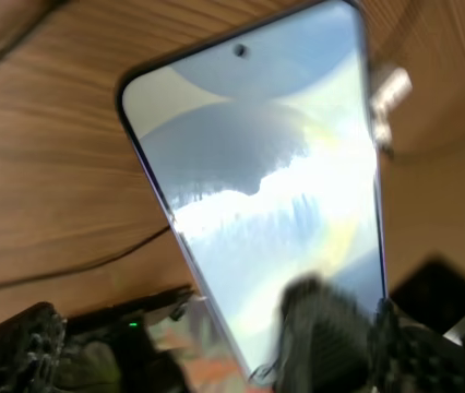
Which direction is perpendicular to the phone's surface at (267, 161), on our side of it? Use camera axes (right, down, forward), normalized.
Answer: [0.27, 0.45, -0.85]
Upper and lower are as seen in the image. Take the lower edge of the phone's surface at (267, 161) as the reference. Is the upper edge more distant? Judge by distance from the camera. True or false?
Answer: False.
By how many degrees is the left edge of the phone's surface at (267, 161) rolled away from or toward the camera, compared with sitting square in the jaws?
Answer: 14 deg toward the camera.
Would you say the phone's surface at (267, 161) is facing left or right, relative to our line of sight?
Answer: Right.
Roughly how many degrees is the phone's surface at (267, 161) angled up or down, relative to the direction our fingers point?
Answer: 1 deg down.
